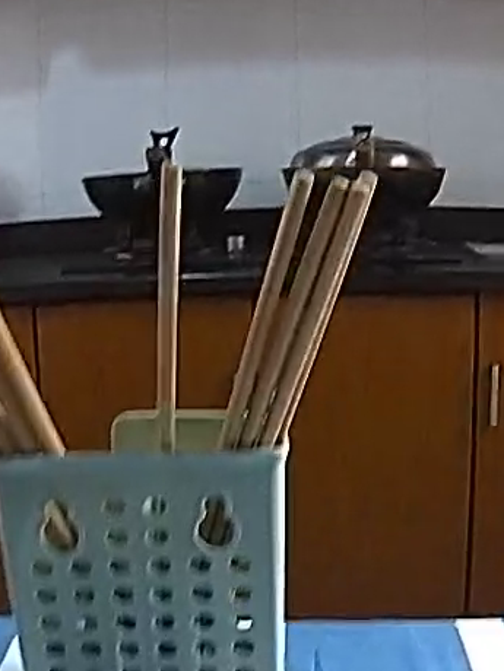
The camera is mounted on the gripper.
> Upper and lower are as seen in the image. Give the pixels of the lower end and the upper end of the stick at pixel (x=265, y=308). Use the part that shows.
(x=225, y=447) and (x=306, y=169)
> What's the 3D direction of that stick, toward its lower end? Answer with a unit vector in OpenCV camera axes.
[-0.24, 0.85, 0.47]
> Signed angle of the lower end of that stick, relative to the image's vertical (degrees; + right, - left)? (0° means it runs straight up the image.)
-16
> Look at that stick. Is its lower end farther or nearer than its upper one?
farther
